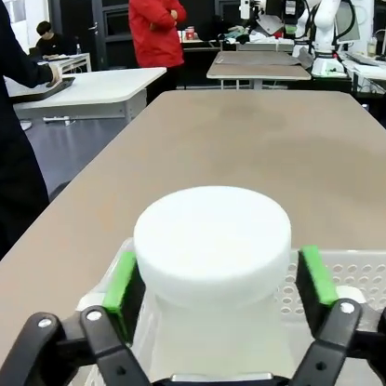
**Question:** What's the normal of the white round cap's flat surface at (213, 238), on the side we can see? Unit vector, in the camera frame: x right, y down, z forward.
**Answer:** [-0.08, -0.83, -0.56]

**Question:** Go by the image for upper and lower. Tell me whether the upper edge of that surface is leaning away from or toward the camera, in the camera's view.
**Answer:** Away.

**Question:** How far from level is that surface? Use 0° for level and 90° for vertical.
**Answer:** 5°.

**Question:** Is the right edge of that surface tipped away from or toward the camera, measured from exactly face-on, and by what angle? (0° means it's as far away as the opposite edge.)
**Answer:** Toward by 4°.

